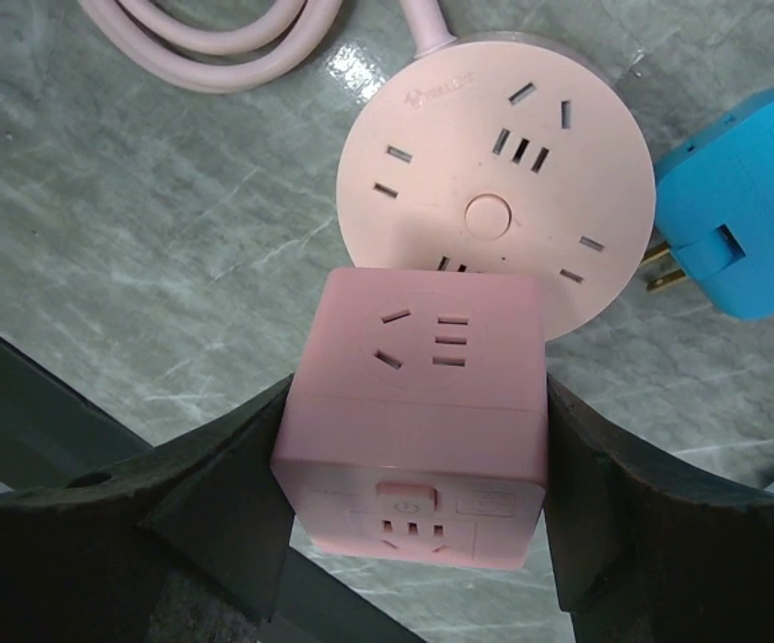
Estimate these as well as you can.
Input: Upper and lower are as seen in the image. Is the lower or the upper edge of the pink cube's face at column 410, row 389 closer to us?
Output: lower
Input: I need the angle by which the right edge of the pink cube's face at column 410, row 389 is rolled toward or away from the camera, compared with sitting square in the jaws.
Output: toward by 2 degrees
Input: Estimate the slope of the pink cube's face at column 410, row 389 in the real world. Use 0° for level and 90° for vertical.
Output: 72 degrees
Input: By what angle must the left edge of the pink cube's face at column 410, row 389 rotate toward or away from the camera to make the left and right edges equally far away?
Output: turn it toward the camera by 6 degrees
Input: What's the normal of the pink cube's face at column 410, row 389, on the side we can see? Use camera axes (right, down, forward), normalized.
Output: (-0.11, -0.64, -0.76)
